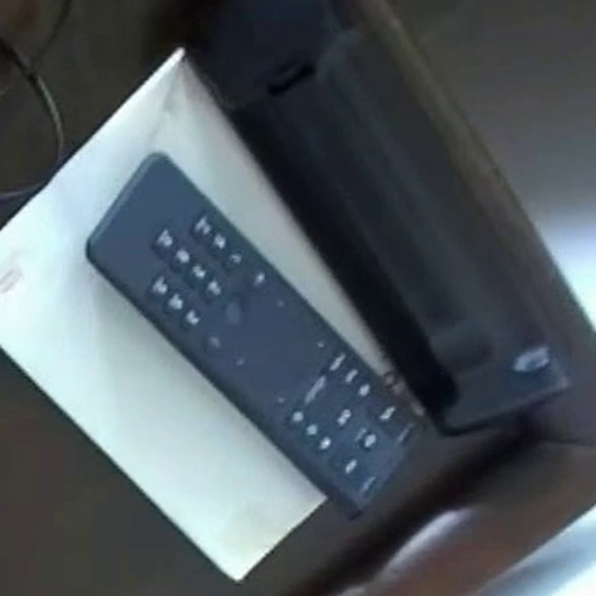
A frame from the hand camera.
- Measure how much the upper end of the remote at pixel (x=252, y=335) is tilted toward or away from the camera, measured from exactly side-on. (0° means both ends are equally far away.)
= Toward by 32 degrees.
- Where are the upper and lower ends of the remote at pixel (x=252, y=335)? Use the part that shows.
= (x=116, y=188) and (x=394, y=489)
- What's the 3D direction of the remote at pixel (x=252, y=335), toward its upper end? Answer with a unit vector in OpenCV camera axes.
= [-0.54, -0.66, -0.52]
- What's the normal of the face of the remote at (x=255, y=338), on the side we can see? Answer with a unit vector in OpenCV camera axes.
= [0.65, 0.06, -0.76]
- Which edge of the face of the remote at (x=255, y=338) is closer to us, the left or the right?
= Left.
